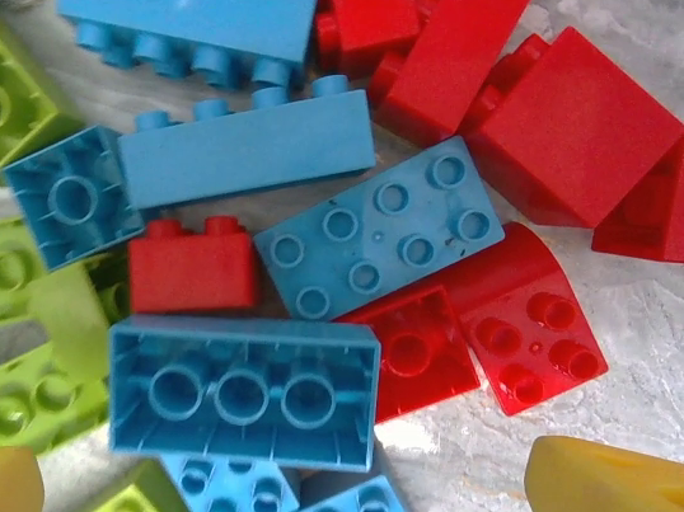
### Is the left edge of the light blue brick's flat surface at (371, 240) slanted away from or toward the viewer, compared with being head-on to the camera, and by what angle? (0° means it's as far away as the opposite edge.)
7 deg toward the viewer

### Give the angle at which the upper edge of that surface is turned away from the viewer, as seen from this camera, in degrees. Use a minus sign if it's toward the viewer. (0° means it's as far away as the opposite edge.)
-2

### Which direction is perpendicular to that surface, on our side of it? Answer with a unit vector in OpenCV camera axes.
(0.06, 0.07, -1.00)

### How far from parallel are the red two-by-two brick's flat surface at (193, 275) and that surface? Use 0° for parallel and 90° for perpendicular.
8 deg

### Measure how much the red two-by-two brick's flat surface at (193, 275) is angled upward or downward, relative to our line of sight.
2 deg upward

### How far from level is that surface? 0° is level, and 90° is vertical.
10 deg

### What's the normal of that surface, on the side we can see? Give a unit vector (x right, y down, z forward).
(0.06, -0.07, -1.00)

